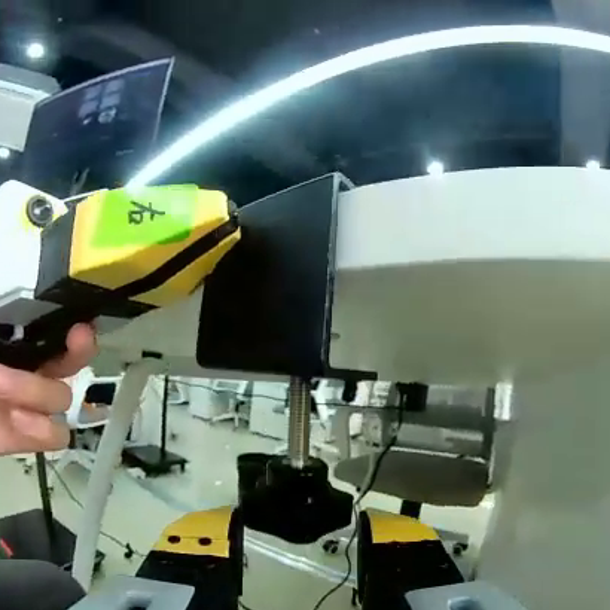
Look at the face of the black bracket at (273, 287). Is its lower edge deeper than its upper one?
no

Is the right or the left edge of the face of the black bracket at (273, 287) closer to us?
right

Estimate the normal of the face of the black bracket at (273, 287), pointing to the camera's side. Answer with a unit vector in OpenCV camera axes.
[-0.56, -0.21, -0.80]

